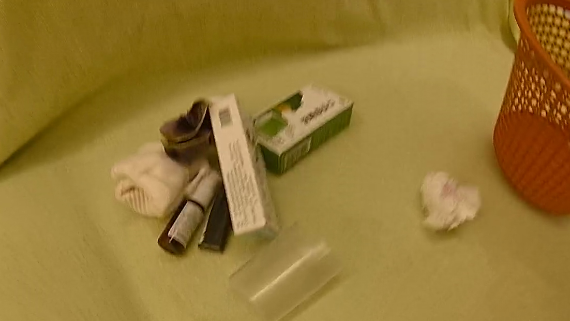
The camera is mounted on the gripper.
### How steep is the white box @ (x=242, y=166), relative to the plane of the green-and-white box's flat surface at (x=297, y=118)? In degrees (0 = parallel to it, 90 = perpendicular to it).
15 degrees

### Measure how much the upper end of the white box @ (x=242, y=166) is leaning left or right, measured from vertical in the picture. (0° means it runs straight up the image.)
Left by 14 degrees

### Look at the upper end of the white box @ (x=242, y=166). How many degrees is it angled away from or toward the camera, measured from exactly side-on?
Away by 26 degrees

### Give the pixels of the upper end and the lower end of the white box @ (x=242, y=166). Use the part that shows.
(x=223, y=96) and (x=259, y=238)

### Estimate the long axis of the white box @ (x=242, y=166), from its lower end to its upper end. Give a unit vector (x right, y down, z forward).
x=-0.24, y=-0.88, z=0.41

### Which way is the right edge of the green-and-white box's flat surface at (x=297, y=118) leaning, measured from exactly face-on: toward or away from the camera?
Away

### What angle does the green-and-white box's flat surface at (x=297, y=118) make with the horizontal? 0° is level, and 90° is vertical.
4 degrees

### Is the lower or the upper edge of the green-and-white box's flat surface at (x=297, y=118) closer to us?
Lower

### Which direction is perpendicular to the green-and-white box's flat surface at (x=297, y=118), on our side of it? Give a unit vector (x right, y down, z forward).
x=0.13, y=-0.67, z=-0.73

